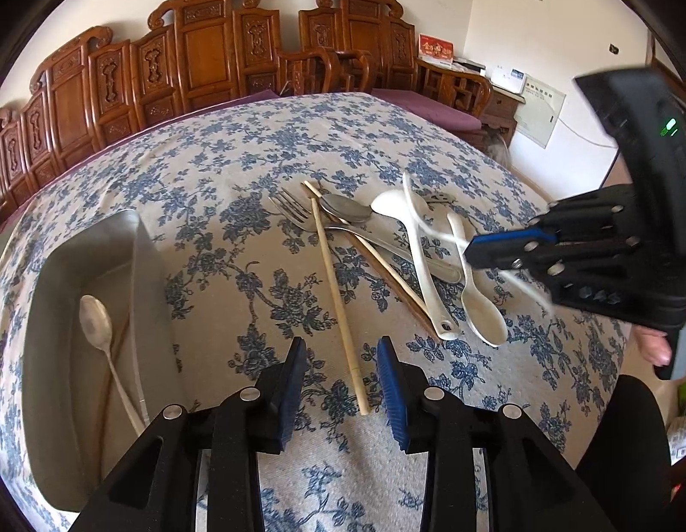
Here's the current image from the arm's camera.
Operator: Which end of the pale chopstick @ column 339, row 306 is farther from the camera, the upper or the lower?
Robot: The upper end.
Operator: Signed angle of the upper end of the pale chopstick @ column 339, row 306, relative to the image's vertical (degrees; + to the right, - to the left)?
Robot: -14
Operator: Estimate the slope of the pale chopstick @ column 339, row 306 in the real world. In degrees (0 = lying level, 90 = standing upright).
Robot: 1 degree.
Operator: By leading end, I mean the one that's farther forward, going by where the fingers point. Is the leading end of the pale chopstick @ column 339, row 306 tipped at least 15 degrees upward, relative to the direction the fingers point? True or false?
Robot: True.
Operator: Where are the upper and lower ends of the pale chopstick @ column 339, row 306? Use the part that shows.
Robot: column 312, row 198 and column 366, row 414
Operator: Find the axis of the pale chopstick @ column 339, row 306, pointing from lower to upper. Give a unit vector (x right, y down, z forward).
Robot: (-0.22, -0.76, 0.61)
